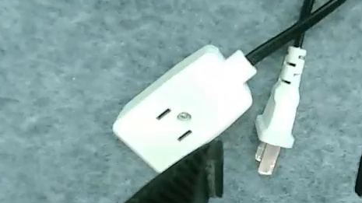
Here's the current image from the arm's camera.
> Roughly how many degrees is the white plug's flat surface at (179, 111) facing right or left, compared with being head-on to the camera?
Left by 5 deg
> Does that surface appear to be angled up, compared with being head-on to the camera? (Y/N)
N
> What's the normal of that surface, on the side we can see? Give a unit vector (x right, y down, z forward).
x=-0.08, y=0.37, z=-0.93
